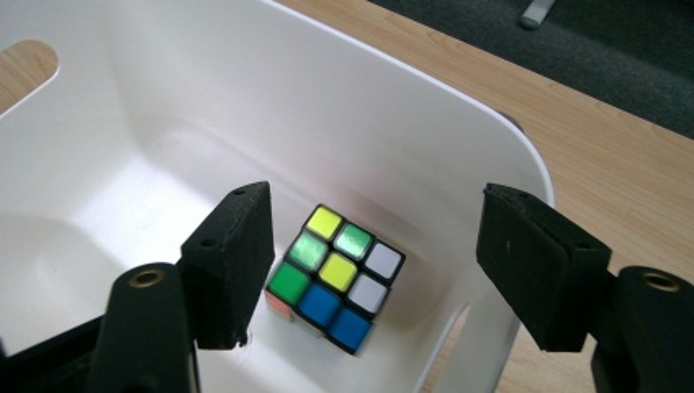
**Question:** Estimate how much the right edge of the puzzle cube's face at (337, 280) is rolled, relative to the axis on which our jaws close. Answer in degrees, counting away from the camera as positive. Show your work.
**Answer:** Normal (right, down, forward): [0.02, -0.38, -0.93]
Line between the fingertips: [1.00, 0.01, 0.01]
Result: 0

